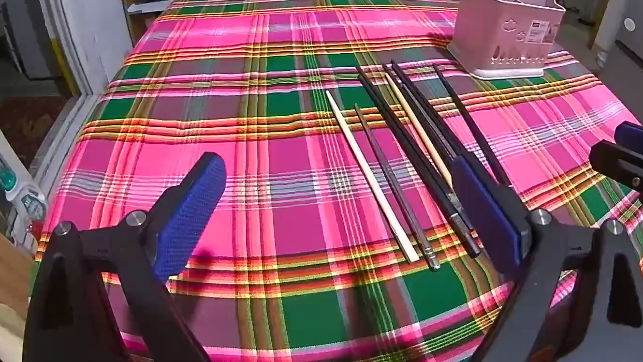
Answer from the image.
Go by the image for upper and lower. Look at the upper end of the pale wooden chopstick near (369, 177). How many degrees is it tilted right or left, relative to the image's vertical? left by 27°
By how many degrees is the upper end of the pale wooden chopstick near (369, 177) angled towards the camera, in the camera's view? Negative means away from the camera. -33
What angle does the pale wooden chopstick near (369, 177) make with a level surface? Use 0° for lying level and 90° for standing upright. 0°
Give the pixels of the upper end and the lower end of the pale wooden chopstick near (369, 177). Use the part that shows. (325, 89) and (414, 262)
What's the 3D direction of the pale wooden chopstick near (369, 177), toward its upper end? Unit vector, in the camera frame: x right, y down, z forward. (-0.29, -0.79, 0.53)
